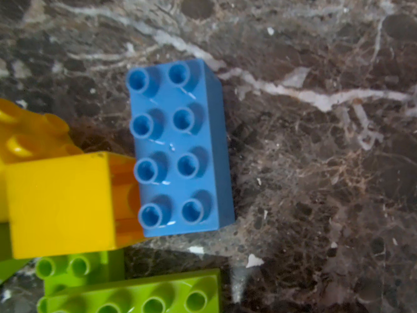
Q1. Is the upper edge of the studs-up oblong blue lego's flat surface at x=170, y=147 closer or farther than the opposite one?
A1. farther

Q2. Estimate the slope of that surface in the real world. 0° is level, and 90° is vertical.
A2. 1 degree

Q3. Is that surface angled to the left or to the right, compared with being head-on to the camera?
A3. left

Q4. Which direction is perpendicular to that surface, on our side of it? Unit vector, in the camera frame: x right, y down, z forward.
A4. x=-0.41, y=-0.15, z=-0.90

